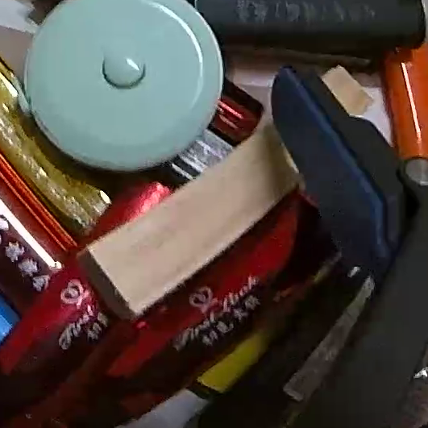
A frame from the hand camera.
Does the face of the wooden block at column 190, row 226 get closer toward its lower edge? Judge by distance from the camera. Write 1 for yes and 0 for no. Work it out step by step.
Normal (right, down, forward): [0.42, -0.26, -0.87]
Result: 1
